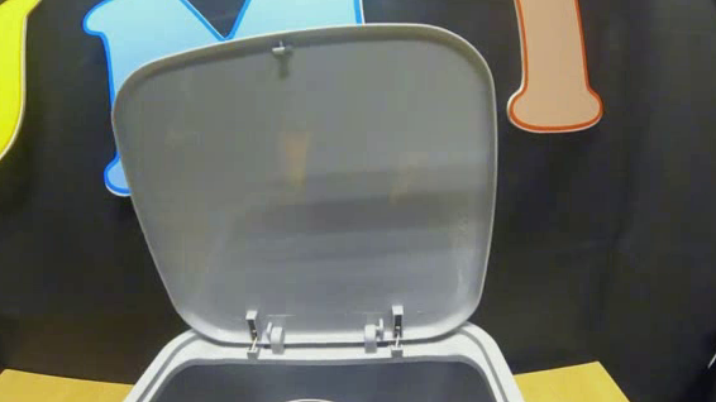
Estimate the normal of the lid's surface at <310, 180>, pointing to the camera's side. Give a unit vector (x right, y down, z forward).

(-0.03, 0.32, -0.95)

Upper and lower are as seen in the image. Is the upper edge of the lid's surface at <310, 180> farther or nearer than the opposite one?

Nearer.

